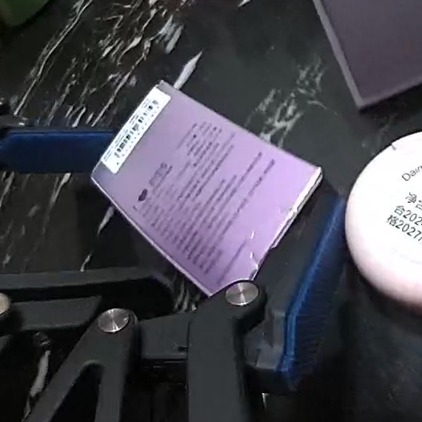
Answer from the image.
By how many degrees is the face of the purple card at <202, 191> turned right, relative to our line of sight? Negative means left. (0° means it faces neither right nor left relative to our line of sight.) -35
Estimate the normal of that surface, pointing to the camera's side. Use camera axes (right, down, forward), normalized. [-0.51, -0.37, -0.78]
